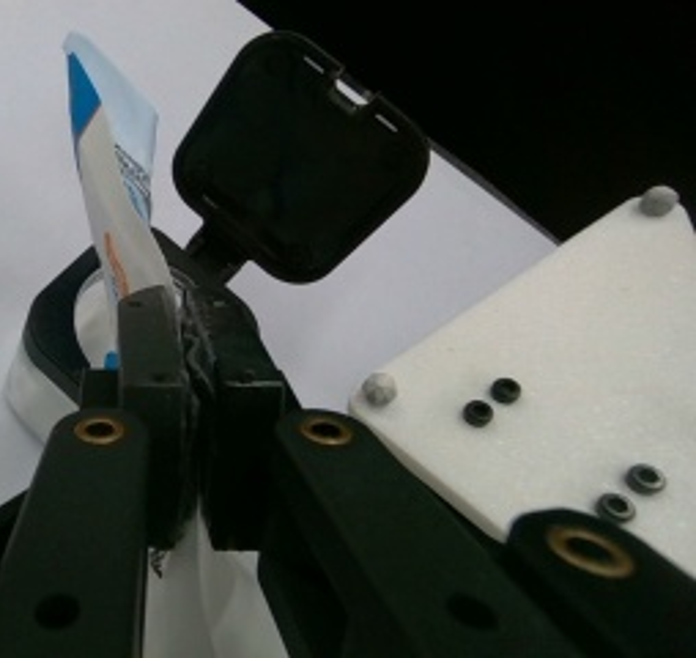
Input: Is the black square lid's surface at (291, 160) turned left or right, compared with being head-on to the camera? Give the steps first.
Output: Normal (right, down, forward): x=-0.21, y=0.48, z=-0.85
Result: Left.
